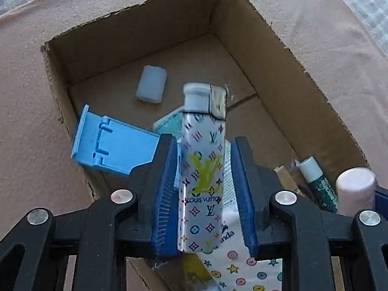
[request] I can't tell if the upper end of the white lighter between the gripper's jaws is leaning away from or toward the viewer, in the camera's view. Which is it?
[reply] Toward.
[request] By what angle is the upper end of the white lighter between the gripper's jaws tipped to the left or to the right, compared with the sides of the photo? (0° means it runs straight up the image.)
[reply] Right by 2°.
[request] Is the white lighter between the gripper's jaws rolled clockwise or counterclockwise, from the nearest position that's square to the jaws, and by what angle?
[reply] CW by 2°.
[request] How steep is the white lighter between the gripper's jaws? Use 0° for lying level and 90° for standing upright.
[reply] 21°.
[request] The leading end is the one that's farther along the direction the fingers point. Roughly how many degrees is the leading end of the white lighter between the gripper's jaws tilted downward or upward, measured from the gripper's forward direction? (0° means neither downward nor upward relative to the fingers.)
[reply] Up by 64°.
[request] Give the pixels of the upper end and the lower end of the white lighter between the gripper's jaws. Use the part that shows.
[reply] (204,83) and (199,254)
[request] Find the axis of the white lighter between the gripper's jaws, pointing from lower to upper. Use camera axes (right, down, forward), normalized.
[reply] (0.03, -1.00, -0.09)
